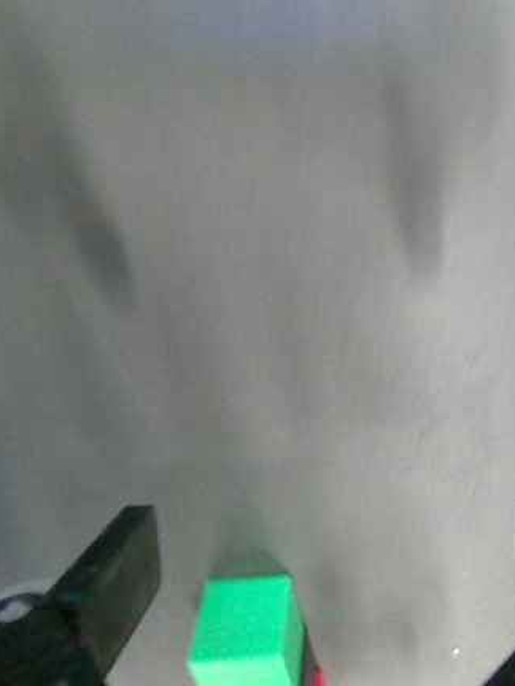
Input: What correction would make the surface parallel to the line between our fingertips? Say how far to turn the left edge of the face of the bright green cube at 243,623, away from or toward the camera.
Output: Turn it toward the camera by 3°
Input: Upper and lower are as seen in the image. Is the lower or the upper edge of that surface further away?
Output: Upper
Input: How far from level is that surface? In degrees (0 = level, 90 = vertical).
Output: 74°
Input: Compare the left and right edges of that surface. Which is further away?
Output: Left
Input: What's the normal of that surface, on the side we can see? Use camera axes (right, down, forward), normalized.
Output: [-0.12, -0.96, -0.26]
